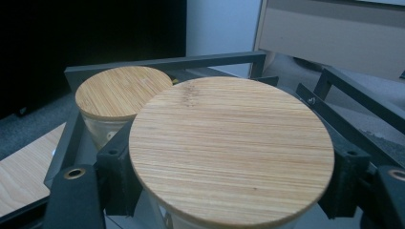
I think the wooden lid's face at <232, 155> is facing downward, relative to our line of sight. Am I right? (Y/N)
N
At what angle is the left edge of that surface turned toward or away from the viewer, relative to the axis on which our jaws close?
0°
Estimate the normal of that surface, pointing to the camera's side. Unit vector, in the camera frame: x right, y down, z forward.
(0.01, -0.74, -0.67)
